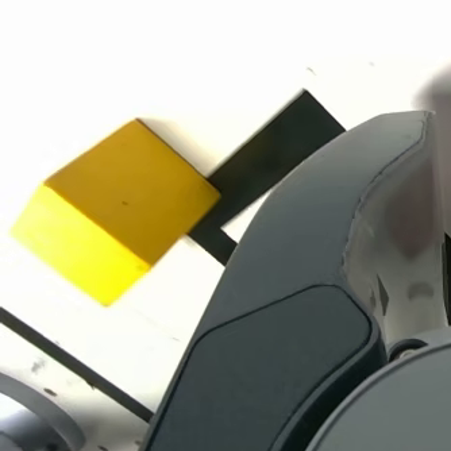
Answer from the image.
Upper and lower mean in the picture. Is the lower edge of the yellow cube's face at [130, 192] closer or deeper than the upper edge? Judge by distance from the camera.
closer
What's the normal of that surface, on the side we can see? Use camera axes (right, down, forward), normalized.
x=0.45, y=-0.38, z=-0.81
